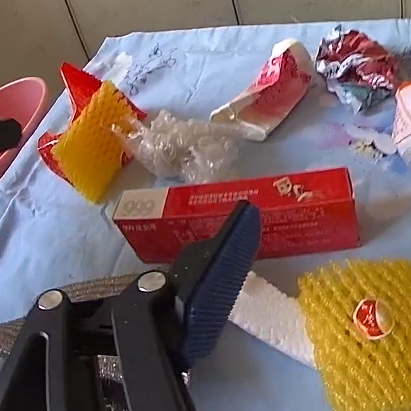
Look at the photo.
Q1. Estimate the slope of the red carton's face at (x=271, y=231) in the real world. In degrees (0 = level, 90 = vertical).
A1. 81 degrees

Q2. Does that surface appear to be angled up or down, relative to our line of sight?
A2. down

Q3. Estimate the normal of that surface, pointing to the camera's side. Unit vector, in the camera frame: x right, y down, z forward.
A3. x=-0.18, y=0.70, z=-0.69

